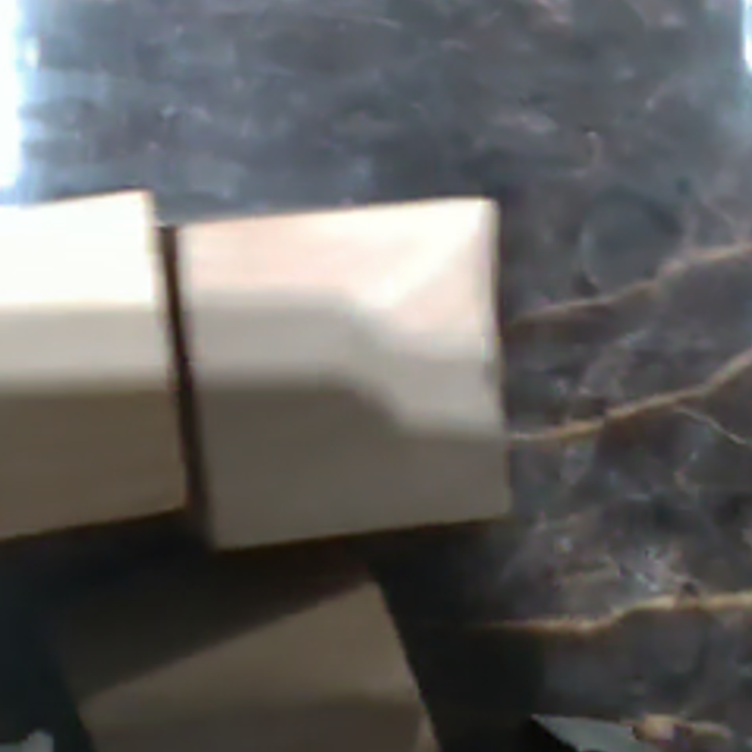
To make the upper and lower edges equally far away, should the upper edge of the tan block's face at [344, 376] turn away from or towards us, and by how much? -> Turn it away from us by 5 degrees.
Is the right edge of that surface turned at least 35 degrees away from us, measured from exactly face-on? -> No.
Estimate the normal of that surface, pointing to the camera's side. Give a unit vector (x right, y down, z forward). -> [0.33, 0.09, -0.94]
